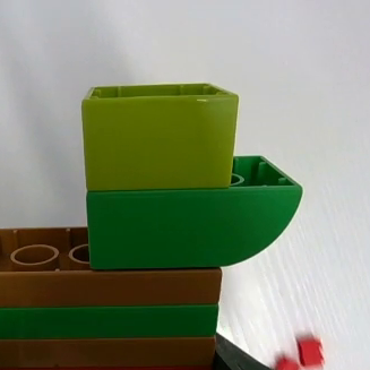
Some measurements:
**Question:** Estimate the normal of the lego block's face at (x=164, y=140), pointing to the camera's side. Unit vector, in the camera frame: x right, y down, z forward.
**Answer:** (0.18, 0.28, -0.94)

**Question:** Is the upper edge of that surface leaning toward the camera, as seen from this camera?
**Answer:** yep

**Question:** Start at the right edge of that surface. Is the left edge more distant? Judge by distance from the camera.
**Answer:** nope

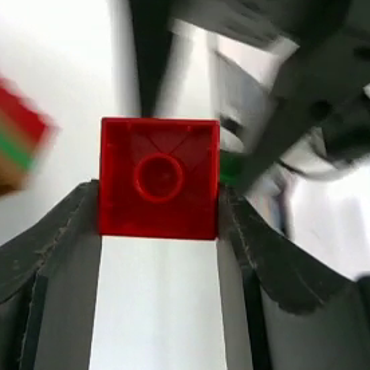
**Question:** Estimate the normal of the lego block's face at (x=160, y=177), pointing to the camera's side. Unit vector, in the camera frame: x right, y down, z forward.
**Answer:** (-0.07, 0.10, -0.99)

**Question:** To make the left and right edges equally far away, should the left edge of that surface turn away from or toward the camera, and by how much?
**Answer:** turn it toward the camera by 7°

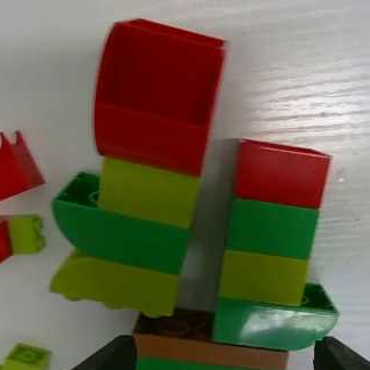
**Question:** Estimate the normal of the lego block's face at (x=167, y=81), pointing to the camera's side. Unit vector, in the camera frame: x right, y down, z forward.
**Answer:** (-0.05, 0.00, -1.00)

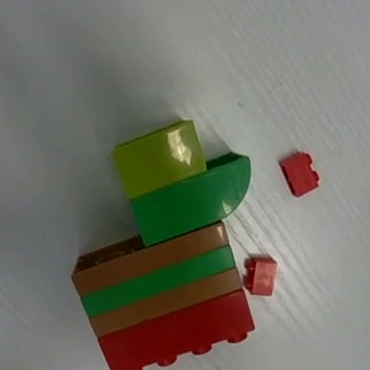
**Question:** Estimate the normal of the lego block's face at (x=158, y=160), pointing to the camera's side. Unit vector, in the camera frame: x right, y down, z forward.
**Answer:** (0.10, 0.09, -0.99)

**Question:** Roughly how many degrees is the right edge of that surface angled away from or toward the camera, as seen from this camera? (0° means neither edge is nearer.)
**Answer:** away from the camera by 3°

